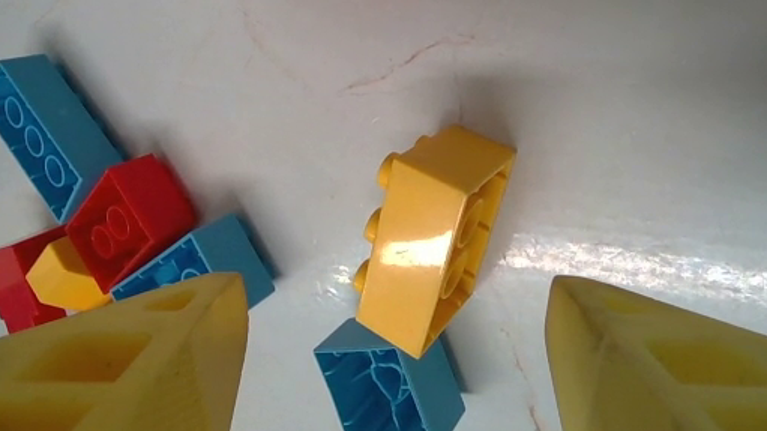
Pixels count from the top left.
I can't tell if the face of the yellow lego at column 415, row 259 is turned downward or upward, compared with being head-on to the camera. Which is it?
Down
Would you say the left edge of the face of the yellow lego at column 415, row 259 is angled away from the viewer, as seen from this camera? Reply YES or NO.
YES
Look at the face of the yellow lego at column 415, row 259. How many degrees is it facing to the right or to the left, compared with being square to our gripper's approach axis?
Left by 31 degrees
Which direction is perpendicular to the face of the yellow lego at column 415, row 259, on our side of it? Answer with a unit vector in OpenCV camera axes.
(-0.52, 0.36, -0.77)
